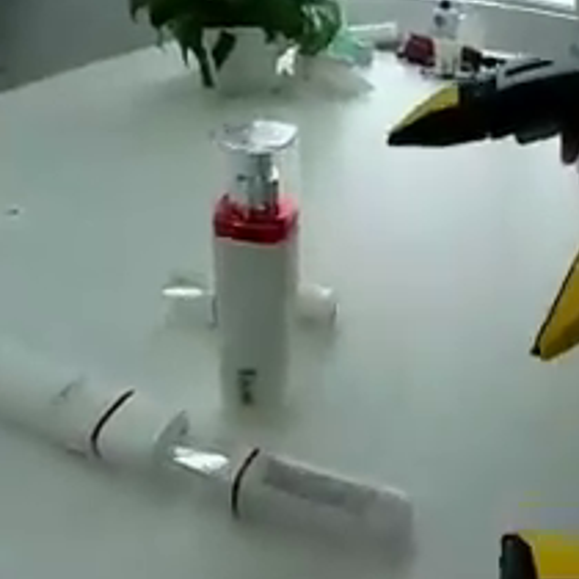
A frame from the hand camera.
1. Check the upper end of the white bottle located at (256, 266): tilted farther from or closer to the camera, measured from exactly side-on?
closer
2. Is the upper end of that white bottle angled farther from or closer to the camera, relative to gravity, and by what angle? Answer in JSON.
{"direction": "farther", "degrees": 4}
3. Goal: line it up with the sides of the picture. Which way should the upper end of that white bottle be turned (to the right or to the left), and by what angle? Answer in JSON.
{"turn": "none", "degrees": 0}
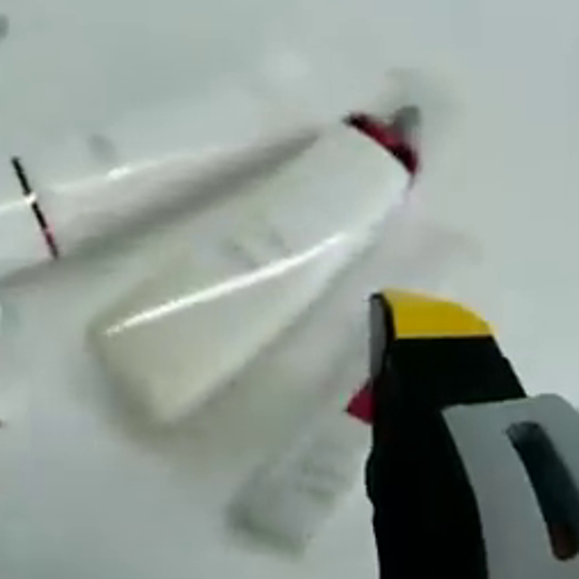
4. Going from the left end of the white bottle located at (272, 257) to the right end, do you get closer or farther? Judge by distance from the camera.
farther
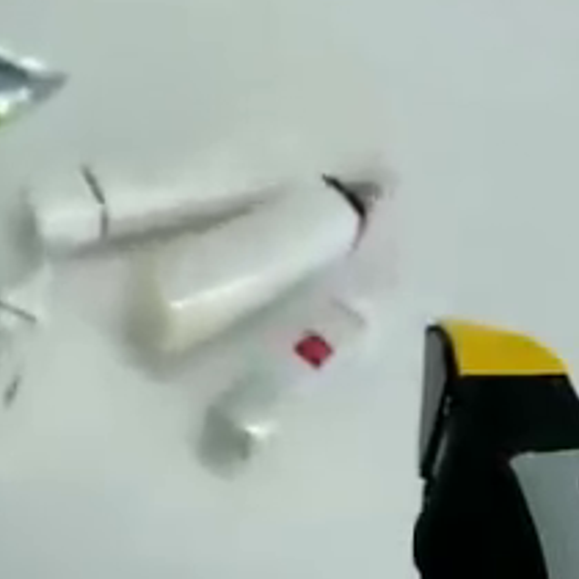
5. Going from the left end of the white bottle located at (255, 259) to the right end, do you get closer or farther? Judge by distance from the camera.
farther
